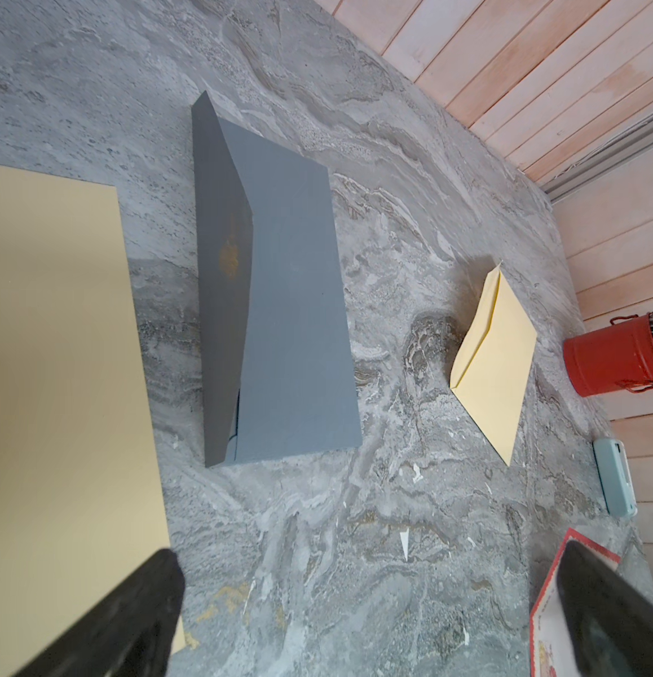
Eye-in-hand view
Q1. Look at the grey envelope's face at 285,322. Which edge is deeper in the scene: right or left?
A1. Right.

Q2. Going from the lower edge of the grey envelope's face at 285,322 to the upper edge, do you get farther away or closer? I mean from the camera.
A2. Farther away.

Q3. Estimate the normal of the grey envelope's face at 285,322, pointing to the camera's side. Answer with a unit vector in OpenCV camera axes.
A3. (0.58, -0.29, -0.76)

